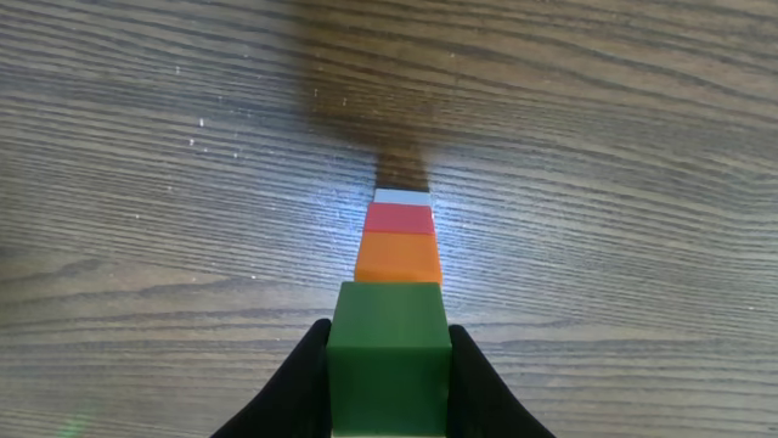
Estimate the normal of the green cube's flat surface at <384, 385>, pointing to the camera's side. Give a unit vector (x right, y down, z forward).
[0.01, 0.18, -0.98]

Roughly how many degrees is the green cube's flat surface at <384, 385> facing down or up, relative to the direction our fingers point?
17° up.

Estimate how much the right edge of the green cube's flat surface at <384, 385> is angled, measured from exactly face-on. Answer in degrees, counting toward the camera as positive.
0

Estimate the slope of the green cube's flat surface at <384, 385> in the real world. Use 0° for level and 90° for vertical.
12°.

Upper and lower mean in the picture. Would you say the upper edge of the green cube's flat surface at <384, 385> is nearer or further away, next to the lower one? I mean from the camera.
Nearer.

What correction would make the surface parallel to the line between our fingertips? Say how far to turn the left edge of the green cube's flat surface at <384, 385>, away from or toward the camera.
Turn it 1° away from the camera.

